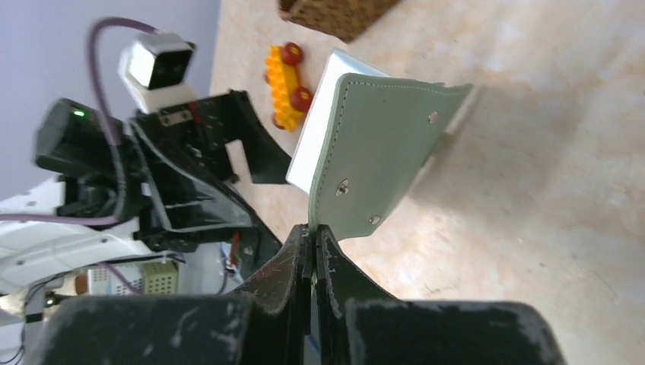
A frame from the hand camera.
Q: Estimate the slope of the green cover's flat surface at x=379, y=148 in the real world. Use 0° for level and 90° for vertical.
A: 75°
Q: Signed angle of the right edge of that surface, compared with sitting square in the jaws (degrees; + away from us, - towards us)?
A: 45
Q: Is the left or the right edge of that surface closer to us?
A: left
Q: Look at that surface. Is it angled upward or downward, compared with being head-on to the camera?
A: down
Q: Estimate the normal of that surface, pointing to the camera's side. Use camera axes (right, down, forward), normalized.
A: [0.70, 0.50, -0.51]
